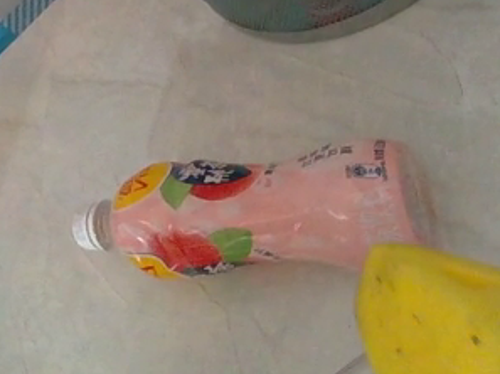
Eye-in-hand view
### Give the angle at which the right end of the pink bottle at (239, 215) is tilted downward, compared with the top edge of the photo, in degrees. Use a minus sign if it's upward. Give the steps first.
Ends: right (425, 195); left (73, 233)
Result: -6

